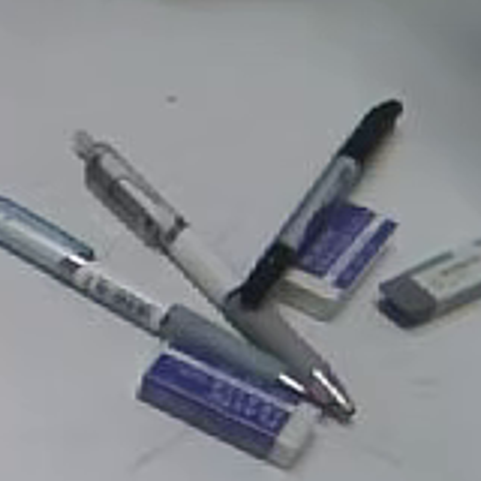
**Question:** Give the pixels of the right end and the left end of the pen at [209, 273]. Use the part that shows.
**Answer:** [355, 413] and [71, 141]

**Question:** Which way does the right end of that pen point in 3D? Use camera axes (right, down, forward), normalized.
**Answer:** [0.61, 0.61, -0.50]

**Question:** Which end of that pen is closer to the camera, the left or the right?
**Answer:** the right end

